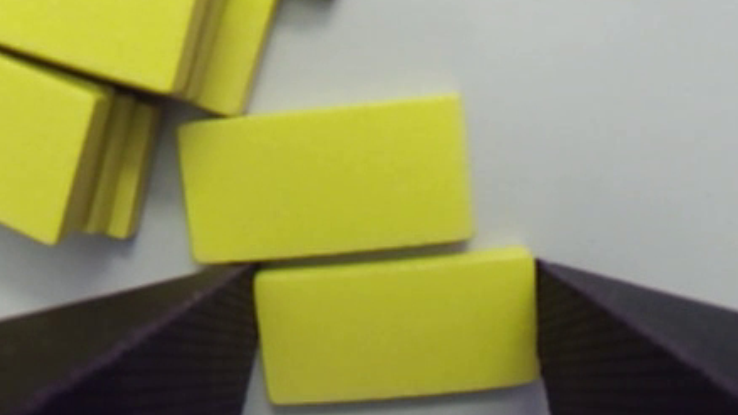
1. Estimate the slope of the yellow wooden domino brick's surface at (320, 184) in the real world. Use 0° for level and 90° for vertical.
0°
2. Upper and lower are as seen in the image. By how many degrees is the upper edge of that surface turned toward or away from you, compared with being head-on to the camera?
10° toward
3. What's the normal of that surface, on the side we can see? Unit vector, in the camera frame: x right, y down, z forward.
x=-0.05, y=0.20, z=-0.98
